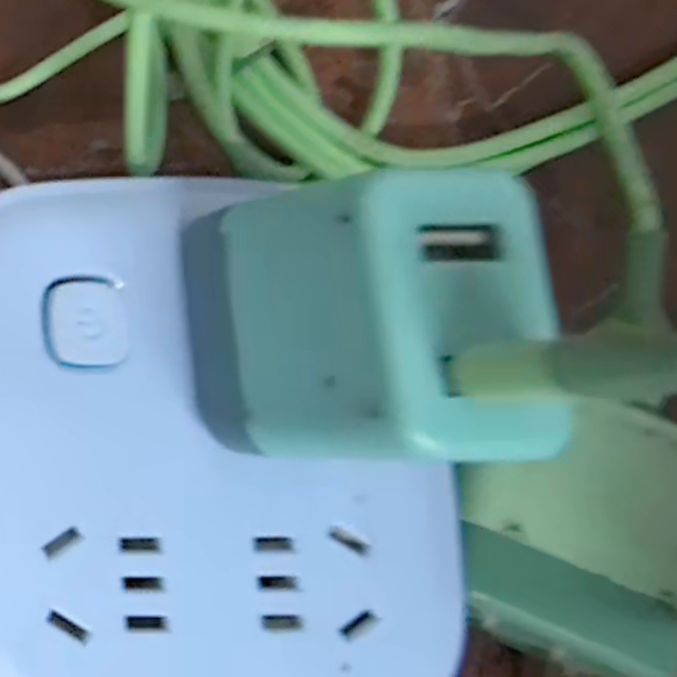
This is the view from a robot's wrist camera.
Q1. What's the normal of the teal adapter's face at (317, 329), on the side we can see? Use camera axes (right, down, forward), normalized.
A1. x=-0.76, y=0.07, z=-0.64

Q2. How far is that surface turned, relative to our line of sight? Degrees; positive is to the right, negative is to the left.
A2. -51

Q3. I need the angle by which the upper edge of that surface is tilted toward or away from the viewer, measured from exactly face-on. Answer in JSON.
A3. {"direction": "toward", "degrees": 6}

